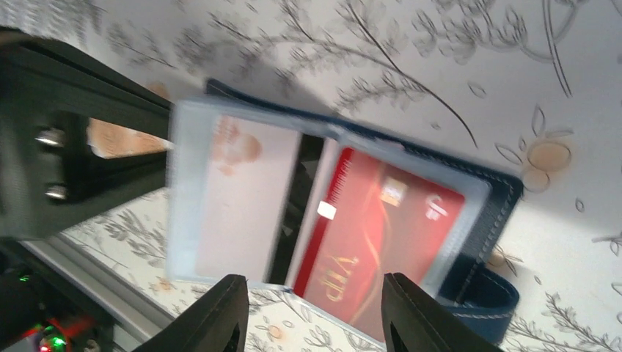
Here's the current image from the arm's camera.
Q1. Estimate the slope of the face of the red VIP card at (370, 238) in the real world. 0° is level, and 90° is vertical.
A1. 2°.

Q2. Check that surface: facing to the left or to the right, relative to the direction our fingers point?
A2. To the left.

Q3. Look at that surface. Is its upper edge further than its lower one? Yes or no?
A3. No.

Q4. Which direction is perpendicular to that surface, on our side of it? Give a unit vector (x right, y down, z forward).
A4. (-0.39, 0.26, -0.88)

